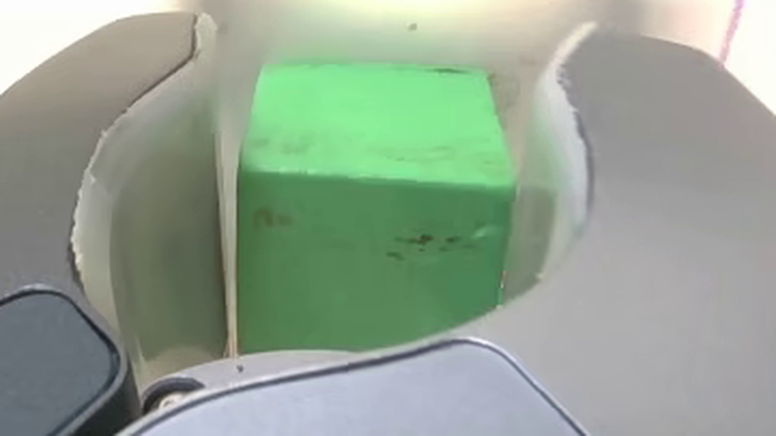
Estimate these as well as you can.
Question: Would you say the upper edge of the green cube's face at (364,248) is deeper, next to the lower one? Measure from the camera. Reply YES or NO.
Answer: NO

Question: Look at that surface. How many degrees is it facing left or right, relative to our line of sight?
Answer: 2° left.

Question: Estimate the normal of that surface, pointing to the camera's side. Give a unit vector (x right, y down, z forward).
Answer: x=0.00, y=0.45, z=-0.89

